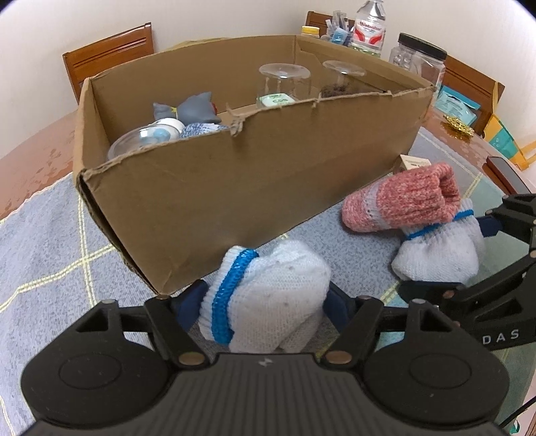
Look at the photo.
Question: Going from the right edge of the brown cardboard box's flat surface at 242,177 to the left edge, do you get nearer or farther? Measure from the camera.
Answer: nearer

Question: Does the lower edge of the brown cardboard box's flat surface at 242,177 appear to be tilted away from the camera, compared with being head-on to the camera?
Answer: yes

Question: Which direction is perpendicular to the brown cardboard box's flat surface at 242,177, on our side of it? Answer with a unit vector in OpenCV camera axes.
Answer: [0.55, 0.67, -0.50]

